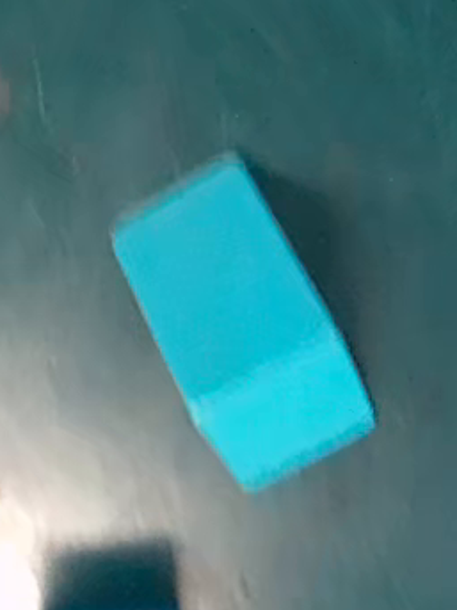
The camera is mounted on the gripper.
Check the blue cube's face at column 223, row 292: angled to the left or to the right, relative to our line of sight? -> Left
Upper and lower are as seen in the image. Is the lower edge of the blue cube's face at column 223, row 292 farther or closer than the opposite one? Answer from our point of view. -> Closer
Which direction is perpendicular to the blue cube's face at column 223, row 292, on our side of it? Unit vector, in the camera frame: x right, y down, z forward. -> x=-0.28, y=-0.37, z=-0.88
